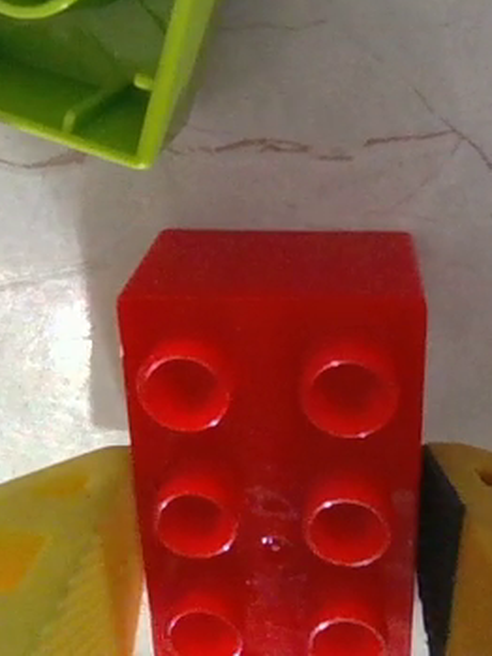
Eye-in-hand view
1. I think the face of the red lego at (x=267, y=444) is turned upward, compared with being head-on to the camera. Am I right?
no
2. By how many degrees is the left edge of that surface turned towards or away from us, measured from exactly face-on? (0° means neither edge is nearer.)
4° away
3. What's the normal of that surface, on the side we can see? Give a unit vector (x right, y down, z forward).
x=-0.08, y=0.44, z=-0.89
